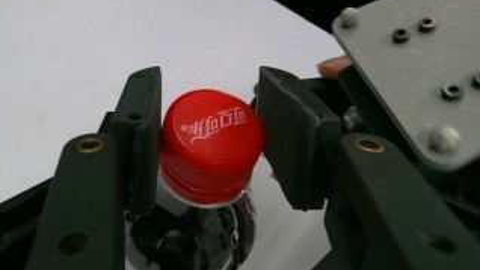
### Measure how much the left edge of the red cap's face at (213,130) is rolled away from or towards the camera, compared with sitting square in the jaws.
8 deg towards the camera

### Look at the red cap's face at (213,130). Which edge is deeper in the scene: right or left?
the right edge

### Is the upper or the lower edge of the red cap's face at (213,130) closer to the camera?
the lower edge

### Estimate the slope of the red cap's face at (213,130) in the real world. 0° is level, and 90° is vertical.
4 deg

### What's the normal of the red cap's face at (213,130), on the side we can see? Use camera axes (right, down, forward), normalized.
x=0.25, y=-0.58, z=-0.77

